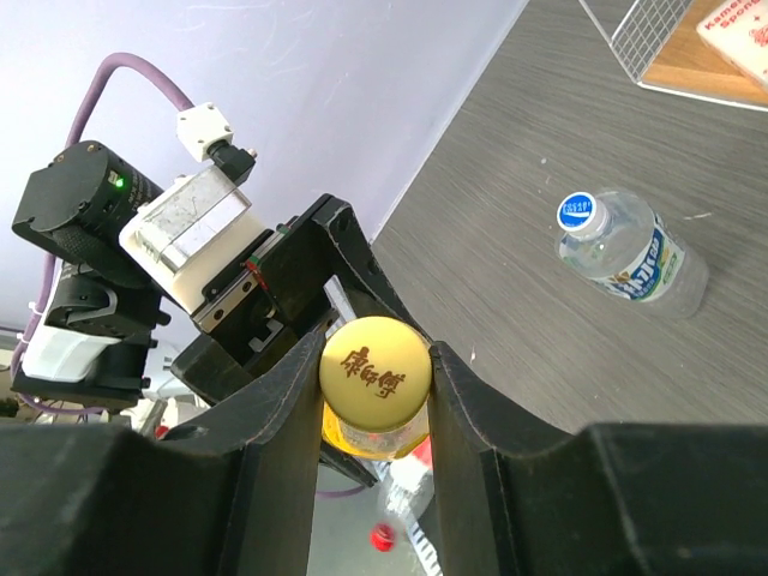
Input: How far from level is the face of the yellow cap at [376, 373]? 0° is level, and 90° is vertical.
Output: 48 degrees
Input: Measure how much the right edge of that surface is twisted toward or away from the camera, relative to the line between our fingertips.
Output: toward the camera by 1 degree
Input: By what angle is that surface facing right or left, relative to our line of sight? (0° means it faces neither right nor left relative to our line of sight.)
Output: left by 2 degrees
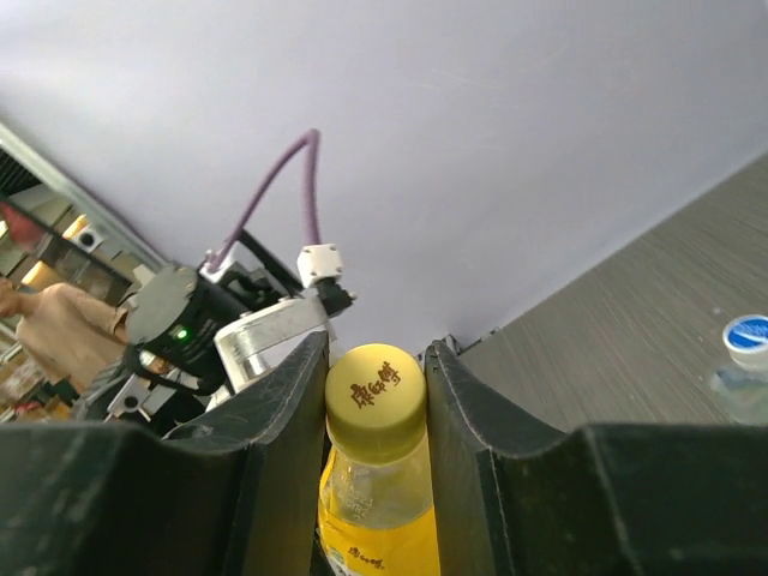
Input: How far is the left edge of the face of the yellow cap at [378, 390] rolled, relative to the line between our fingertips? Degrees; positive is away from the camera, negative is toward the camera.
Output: -3
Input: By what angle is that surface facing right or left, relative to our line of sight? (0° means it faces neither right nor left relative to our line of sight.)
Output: right by 3 degrees
